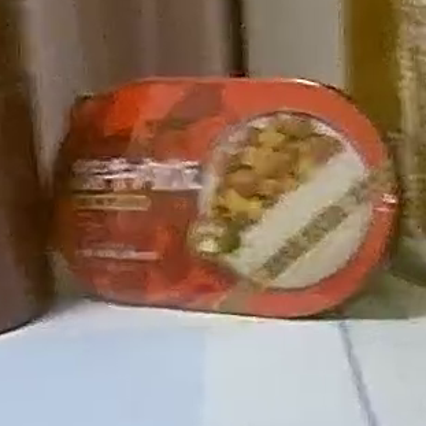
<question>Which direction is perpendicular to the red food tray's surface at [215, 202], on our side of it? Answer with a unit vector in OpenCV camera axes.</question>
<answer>x=-0.42, y=0.00, z=-0.91</answer>
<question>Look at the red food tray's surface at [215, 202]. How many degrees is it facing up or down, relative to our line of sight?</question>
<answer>up by 1°</answer>
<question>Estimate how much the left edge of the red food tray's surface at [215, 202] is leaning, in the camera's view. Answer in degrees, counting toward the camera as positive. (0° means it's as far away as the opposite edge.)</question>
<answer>-25</answer>
